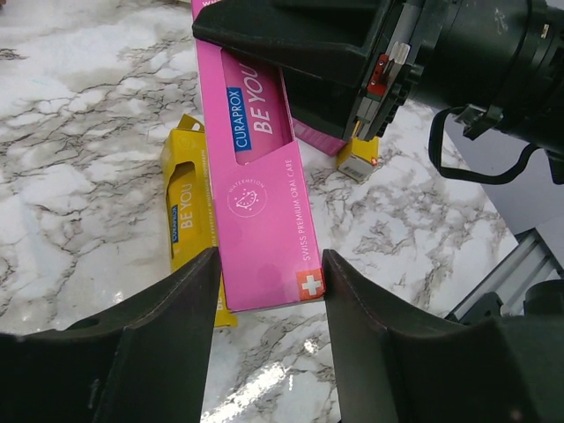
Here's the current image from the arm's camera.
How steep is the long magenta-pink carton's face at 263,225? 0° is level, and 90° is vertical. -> 34 degrees
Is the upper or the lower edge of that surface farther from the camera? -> The upper edge
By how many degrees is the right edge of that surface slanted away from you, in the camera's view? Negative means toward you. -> -8
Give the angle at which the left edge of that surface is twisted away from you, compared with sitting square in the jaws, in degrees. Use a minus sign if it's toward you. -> 4
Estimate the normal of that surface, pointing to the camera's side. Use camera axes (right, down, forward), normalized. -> (-0.08, -0.33, -0.94)
